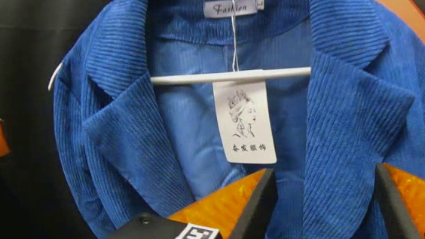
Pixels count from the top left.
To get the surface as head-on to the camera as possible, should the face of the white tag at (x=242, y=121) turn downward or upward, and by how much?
turn it 13° up
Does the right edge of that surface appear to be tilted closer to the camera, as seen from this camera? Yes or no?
yes
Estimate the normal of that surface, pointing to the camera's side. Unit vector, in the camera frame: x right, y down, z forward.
(-0.37, 0.21, -0.90)
